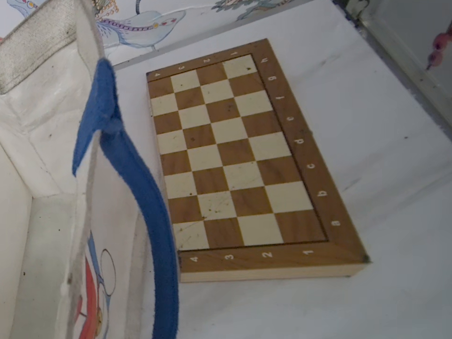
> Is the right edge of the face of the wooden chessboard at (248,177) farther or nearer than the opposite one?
farther
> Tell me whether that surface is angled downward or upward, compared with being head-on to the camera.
up
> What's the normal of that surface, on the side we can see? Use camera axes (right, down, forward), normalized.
[0.09, -0.54, -0.84]
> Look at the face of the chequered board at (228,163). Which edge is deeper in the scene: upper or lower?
upper
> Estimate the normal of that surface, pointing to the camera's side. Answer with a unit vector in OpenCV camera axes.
[0.08, -0.54, -0.84]
